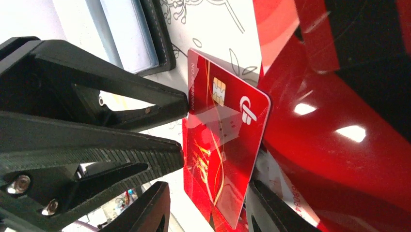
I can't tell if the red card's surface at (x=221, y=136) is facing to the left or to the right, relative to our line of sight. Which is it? to the left
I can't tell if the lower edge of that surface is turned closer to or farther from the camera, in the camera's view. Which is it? farther from the camera
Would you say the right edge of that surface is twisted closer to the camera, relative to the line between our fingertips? yes
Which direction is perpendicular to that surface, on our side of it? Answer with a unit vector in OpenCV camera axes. [-0.83, 0.27, -0.48]
